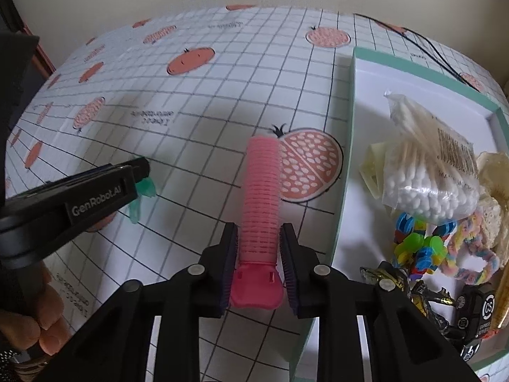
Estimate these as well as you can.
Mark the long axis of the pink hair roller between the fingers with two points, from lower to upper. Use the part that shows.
column 256, row 308 and column 264, row 136
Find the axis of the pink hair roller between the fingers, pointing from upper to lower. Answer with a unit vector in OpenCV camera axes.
x=-0.05, y=0.92, z=-0.38
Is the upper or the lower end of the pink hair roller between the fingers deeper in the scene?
the upper end
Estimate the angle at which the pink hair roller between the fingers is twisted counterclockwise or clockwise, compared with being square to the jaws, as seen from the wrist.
4 degrees clockwise
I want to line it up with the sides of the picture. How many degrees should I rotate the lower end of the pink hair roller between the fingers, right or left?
turn it 3 degrees right
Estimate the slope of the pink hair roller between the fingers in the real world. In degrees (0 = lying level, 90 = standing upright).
0 degrees
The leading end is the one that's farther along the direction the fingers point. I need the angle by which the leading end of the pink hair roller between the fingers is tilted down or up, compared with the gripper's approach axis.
48 degrees up
